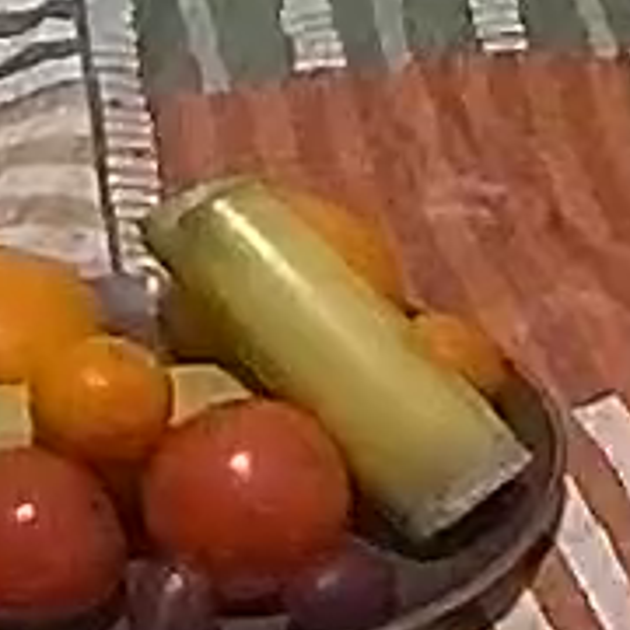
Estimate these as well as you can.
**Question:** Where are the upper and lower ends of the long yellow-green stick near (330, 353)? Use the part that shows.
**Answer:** (178, 196) and (486, 506)

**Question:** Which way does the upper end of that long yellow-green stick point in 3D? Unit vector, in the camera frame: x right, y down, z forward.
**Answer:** [-0.66, -0.71, 0.24]

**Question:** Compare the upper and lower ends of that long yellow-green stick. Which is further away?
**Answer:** Upper.

